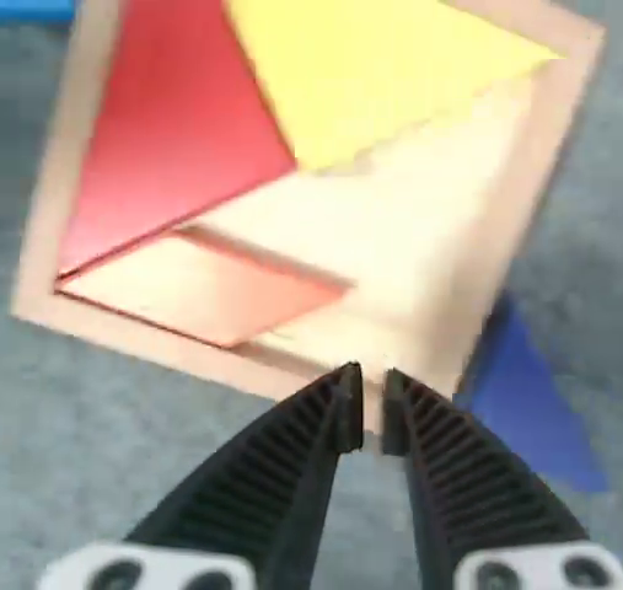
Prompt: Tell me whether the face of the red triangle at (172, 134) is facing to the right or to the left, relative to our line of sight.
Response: left

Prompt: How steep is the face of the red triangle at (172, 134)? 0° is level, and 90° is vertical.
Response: 1 degree

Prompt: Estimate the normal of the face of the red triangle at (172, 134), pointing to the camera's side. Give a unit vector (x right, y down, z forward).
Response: x=-0.14, y=0.22, z=-0.97

